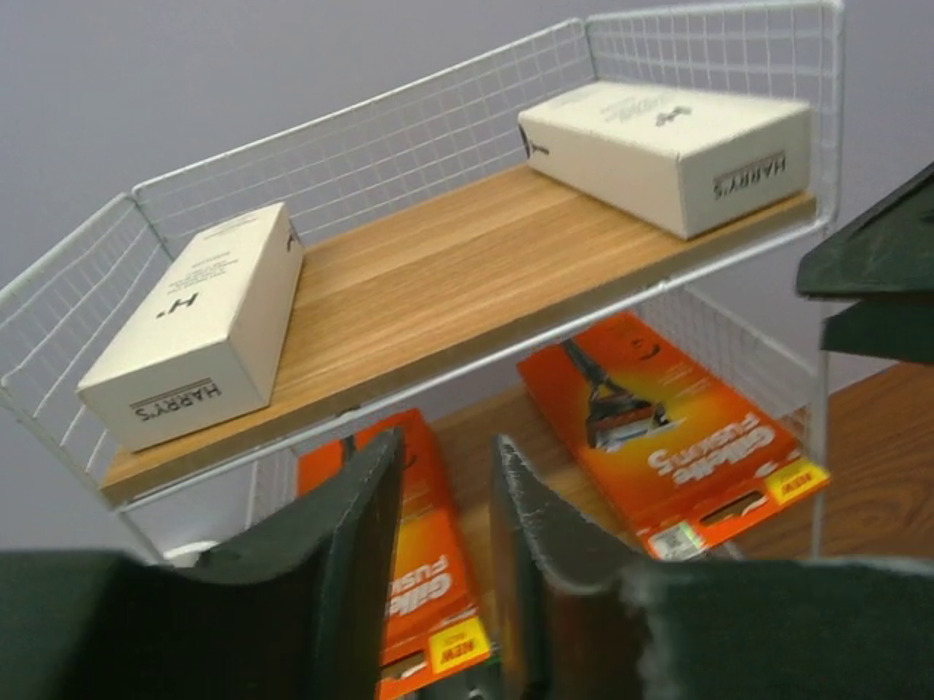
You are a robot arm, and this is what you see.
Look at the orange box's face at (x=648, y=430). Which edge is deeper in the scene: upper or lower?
upper
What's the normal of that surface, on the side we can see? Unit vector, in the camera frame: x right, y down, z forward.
(-0.34, -0.78, -0.52)
